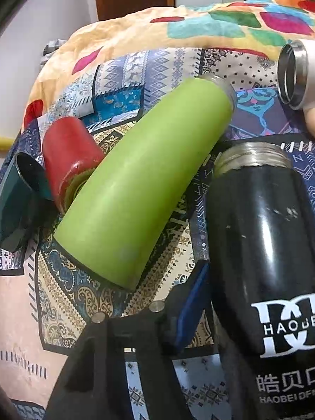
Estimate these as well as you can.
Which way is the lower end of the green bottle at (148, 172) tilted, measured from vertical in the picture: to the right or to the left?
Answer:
Left
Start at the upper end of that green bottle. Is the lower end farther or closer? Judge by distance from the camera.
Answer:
Closer
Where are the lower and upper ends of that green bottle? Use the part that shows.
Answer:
(96, 279) and (222, 78)
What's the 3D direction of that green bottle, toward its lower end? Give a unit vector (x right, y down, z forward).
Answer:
x=-0.46, y=0.85, z=-0.26
